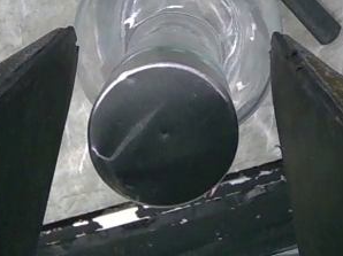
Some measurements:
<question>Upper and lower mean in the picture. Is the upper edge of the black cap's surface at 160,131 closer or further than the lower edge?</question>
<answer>Closer.</answer>
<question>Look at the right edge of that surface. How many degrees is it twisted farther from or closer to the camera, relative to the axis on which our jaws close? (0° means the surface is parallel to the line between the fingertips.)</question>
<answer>Farther from the camera by 1 degree.</answer>
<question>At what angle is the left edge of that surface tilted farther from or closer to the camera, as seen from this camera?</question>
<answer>Farther from the camera by 3 degrees.</answer>
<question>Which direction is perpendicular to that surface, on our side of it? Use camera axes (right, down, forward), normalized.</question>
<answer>[-0.03, 0.31, -0.95]</answer>
